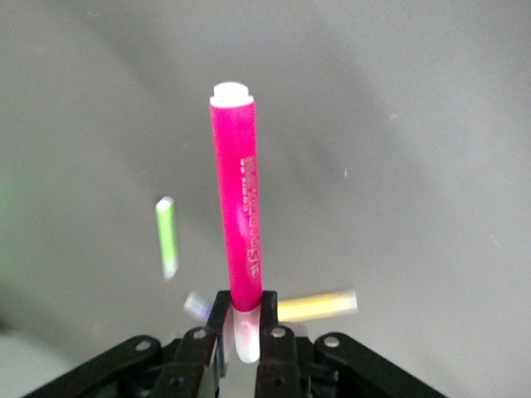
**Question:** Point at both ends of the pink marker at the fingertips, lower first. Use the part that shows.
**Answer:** [252, 362] and [229, 82]

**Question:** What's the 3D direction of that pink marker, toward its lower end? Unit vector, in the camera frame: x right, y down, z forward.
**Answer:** x=0.03, y=0.89, z=0.46

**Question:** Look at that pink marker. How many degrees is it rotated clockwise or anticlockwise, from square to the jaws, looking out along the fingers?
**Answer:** Anticlockwise by 1°

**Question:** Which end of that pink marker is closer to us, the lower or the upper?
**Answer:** Upper

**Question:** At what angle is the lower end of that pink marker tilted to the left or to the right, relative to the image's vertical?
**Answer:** Right by 5°

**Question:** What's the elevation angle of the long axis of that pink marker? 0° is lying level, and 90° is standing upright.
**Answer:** 10°

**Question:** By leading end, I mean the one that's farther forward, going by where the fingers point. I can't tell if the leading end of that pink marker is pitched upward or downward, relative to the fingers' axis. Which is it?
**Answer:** Down

